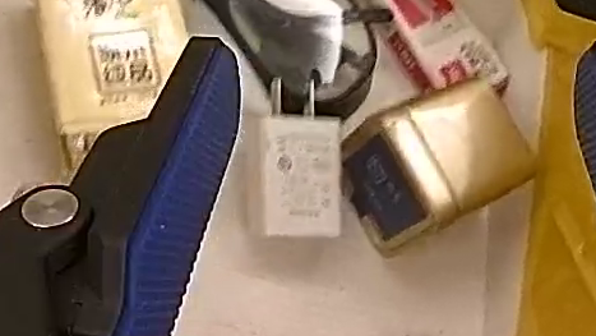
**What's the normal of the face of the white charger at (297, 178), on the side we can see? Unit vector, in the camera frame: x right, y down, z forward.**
x=0.27, y=-0.04, z=-0.96

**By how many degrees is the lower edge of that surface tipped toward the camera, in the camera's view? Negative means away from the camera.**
2

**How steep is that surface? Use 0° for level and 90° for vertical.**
18 deg

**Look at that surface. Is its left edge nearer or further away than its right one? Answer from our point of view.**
Nearer

